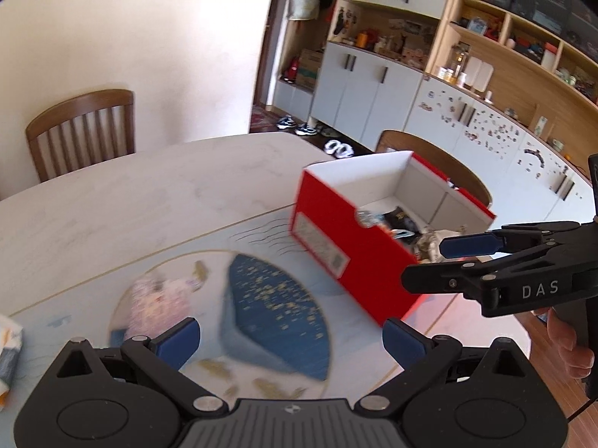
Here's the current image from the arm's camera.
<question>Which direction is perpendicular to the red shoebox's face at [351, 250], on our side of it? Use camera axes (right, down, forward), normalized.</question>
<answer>x=-0.76, y=0.26, z=-0.59</answer>
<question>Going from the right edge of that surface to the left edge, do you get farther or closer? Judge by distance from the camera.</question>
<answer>Farther</answer>
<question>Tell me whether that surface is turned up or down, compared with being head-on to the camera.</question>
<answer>Down</answer>
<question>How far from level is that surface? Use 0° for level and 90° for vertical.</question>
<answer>89°</answer>
